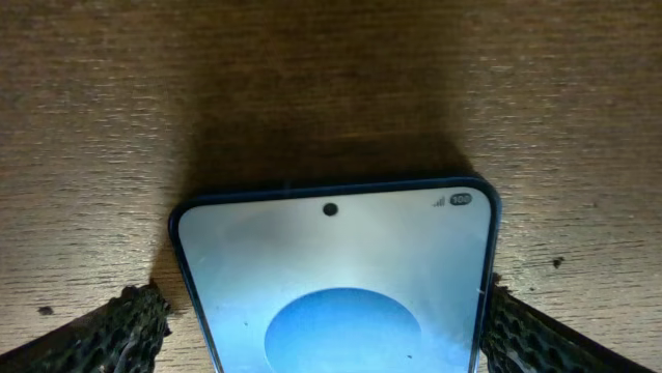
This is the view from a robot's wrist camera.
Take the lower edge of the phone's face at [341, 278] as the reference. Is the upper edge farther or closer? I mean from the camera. Closer.
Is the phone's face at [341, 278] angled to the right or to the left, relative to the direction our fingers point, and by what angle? 0 degrees.
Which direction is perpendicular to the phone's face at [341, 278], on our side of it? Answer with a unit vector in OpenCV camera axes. (0.00, 0.41, -0.91)
